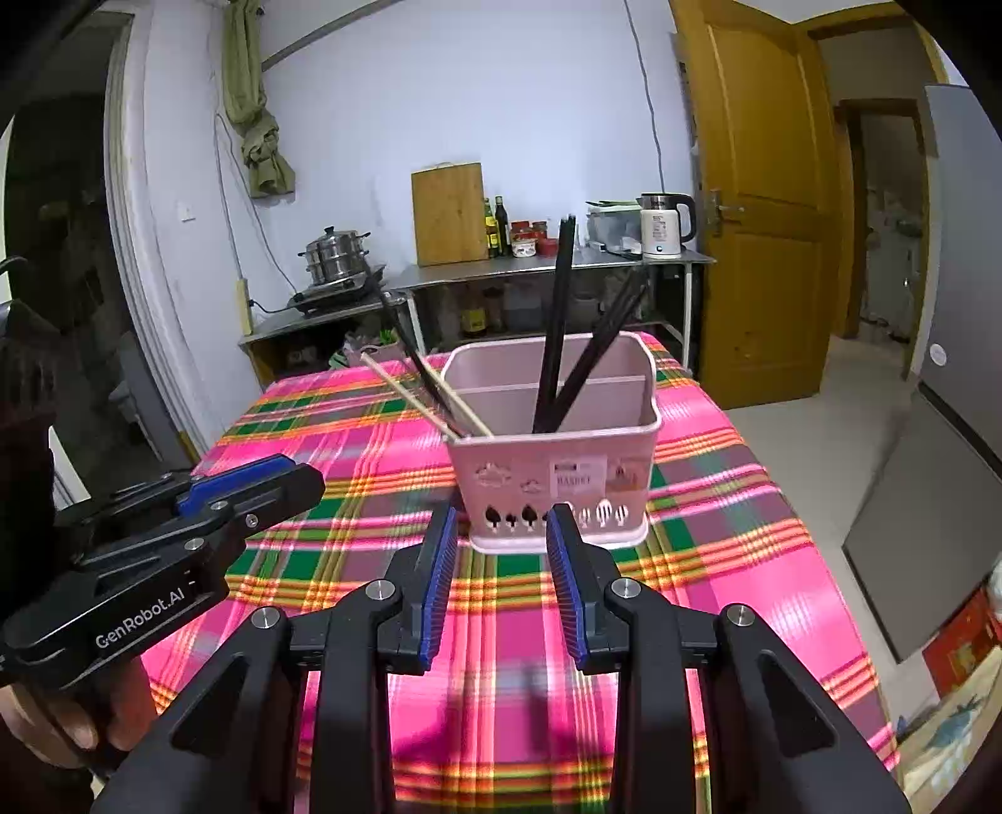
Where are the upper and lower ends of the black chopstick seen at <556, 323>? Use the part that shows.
<570, 214> and <540, 433>

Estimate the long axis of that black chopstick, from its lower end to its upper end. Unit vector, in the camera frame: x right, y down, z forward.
[0.07, -0.84, -0.54]

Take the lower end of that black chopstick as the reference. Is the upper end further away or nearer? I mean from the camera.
nearer

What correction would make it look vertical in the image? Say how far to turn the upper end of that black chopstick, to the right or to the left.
turn it left by 8 deg

